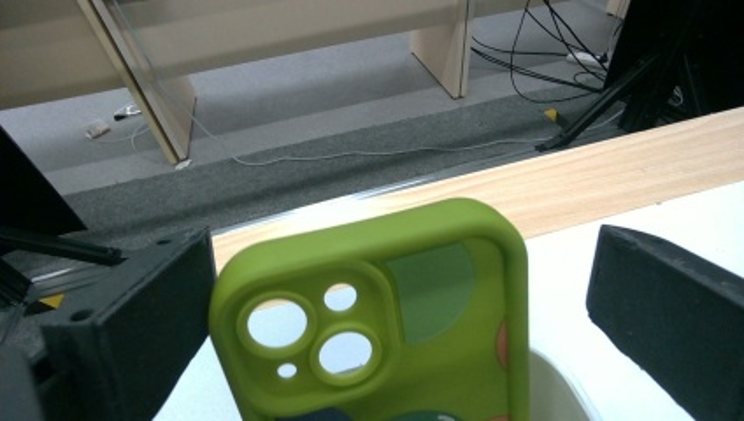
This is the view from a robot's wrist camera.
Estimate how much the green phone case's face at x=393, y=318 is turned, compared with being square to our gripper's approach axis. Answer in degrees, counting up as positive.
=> -2
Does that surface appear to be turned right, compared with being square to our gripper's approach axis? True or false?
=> true
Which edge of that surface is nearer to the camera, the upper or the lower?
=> upper
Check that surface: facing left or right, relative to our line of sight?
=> right
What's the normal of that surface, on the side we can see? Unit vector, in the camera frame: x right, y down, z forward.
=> [0.21, 0.33, -0.92]
